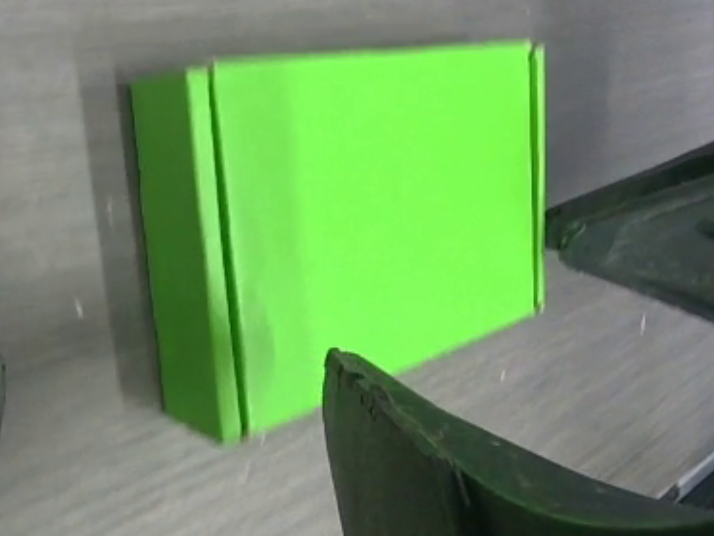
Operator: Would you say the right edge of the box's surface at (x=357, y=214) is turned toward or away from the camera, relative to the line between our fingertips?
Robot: away from the camera
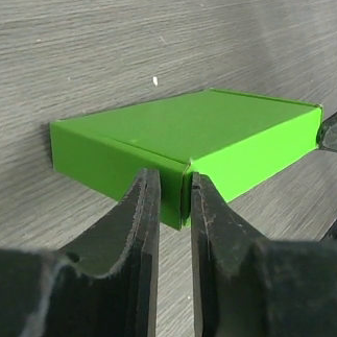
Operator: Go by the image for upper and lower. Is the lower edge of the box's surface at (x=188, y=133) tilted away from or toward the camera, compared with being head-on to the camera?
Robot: toward the camera
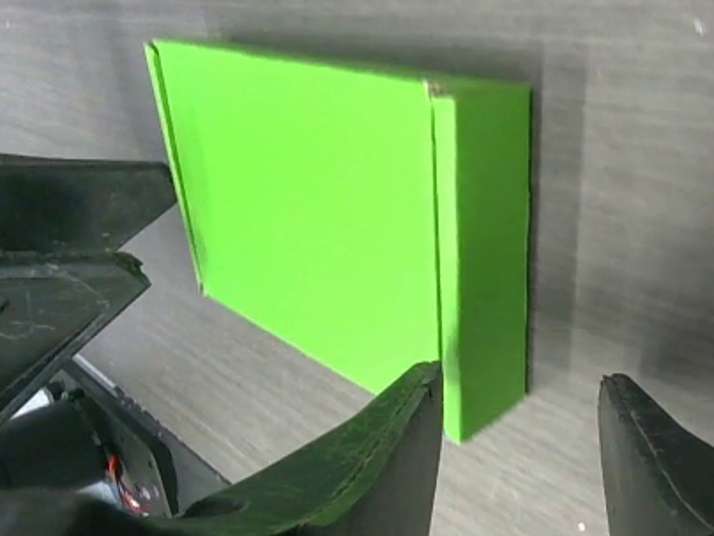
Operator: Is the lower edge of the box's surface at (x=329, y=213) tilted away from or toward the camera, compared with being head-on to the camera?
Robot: away from the camera
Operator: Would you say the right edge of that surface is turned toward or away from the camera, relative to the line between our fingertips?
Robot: toward the camera
